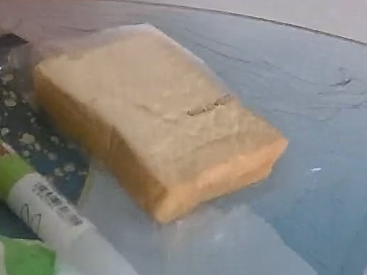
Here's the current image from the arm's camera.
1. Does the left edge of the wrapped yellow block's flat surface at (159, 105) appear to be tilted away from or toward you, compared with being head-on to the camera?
toward me
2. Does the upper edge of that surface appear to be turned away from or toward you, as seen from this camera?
away from me
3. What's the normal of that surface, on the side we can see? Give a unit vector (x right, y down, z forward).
x=0.20, y=-0.74, z=-0.64
